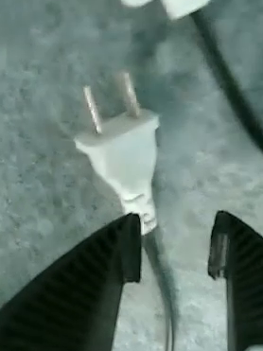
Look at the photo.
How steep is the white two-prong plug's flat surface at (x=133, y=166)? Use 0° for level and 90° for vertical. 22°.
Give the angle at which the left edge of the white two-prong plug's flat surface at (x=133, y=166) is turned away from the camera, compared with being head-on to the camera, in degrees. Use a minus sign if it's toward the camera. -20
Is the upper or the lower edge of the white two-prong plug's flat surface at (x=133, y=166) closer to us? Upper.
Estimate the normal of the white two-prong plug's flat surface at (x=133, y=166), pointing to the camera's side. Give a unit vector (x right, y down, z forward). [0.31, 0.45, -0.84]
